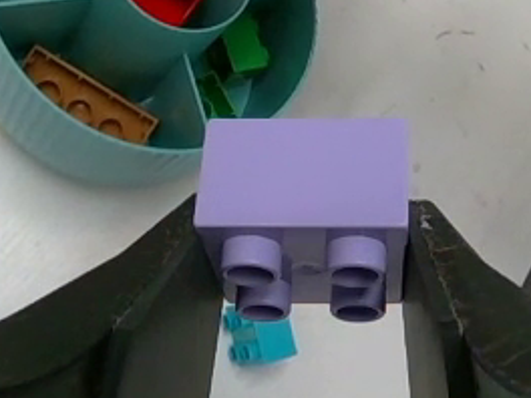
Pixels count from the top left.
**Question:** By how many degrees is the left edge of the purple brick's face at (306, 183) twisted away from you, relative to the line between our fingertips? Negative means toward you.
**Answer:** 1

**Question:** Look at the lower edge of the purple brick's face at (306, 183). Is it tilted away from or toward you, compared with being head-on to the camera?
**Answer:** Toward.

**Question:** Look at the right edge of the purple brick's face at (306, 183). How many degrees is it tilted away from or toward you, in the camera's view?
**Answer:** Toward by 5 degrees.

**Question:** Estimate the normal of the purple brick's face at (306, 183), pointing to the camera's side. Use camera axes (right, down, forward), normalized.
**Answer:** x=-0.12, y=-0.41, z=-0.91

